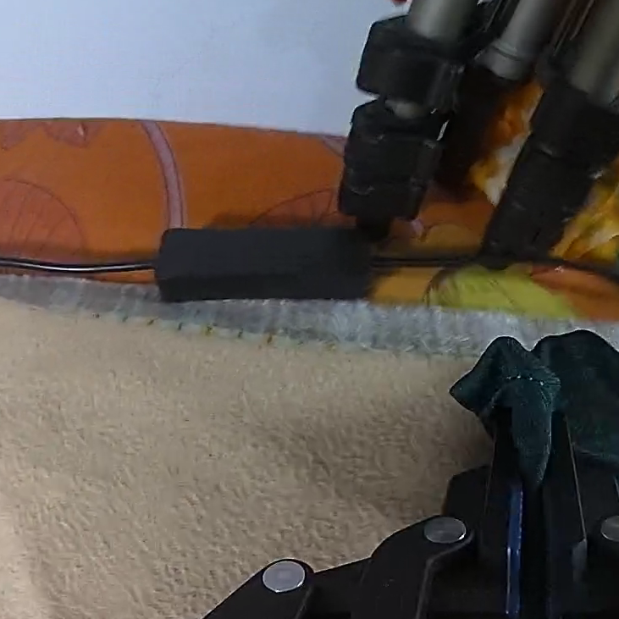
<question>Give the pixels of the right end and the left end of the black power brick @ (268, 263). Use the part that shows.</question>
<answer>(383, 264) and (154, 263)</answer>
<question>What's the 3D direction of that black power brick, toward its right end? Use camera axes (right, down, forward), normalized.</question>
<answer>[1.00, -0.01, 0.07]</answer>
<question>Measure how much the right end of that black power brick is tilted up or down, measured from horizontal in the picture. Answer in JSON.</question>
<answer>{"direction": "none", "degrees": 0}</answer>
